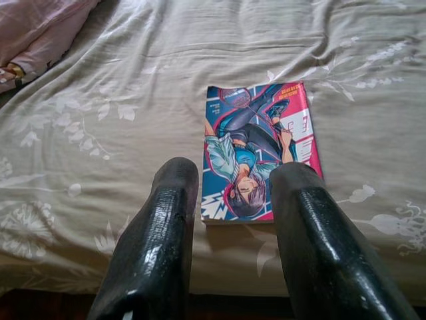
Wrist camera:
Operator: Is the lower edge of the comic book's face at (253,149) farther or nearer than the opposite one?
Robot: nearer
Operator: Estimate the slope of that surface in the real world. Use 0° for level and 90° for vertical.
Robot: 2°
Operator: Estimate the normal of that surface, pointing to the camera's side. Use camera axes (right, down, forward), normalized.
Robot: x=-0.16, y=-0.50, z=-0.85
